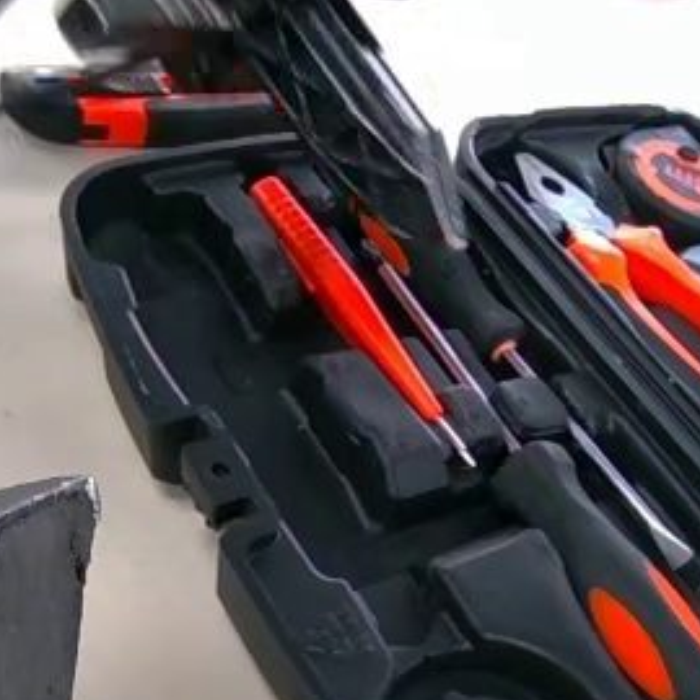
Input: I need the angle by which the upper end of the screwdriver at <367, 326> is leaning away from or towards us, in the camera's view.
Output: 32° away from us
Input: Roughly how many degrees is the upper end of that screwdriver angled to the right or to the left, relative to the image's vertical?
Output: 37° to the left
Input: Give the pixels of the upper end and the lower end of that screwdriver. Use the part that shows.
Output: <257, 181> and <473, 467>
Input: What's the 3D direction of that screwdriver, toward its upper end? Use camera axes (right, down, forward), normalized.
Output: [-0.51, -0.69, 0.51]
